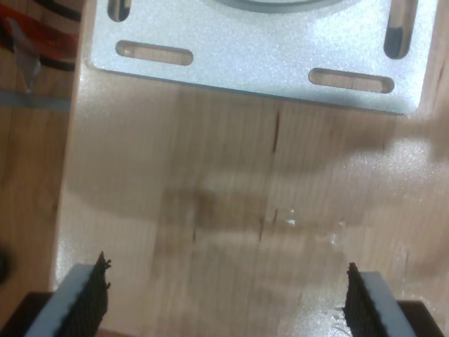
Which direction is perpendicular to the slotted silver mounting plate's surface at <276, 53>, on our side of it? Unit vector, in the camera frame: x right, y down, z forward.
[-0.11, 0.12, -0.99]
